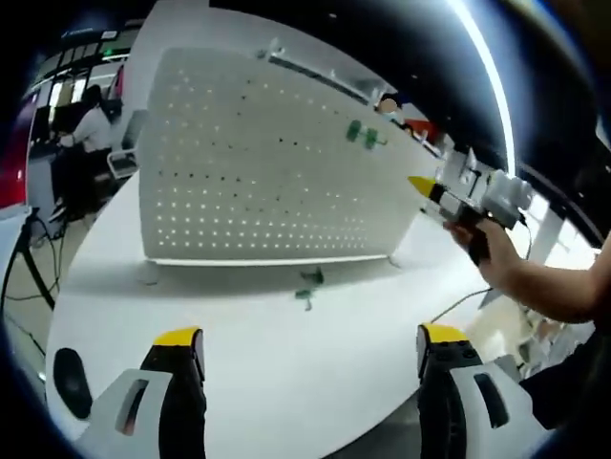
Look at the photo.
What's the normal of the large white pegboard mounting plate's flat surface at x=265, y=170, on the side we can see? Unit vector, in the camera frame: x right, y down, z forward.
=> (0.42, 0.54, -0.73)
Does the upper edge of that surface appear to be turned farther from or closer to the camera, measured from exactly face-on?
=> closer
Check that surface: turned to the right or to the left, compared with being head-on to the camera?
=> right
